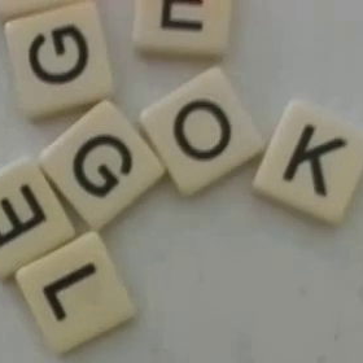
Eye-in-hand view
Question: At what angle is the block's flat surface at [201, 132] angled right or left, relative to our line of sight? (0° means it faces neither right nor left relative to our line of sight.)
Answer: right by 2 deg

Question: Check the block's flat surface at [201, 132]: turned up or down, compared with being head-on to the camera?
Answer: up

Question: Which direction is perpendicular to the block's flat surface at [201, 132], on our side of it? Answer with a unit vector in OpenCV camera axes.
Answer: (0.01, -0.21, -0.98)

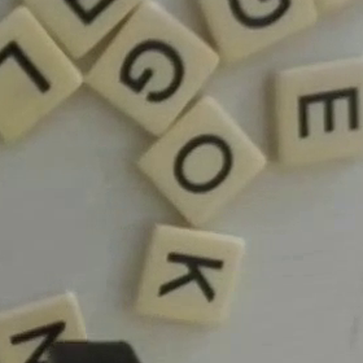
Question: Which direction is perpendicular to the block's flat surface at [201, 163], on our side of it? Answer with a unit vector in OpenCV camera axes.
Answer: (0.27, 0.21, -0.94)

